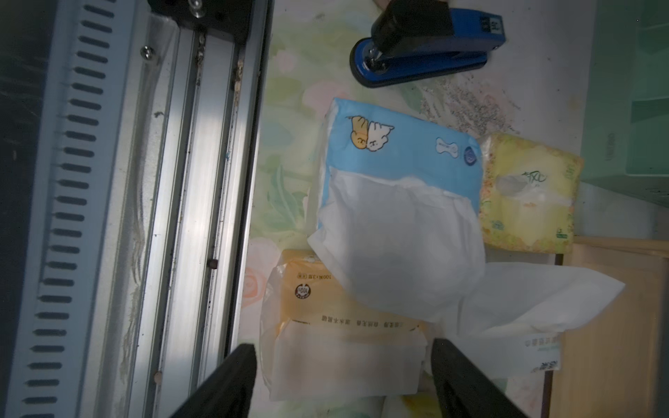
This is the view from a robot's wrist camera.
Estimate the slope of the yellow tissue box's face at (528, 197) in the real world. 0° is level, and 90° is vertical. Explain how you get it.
Normal (right, down, forward): x=0.20, y=0.02, z=-0.98
Up: x=0.25, y=-0.02, z=-0.97
Result: 3 degrees
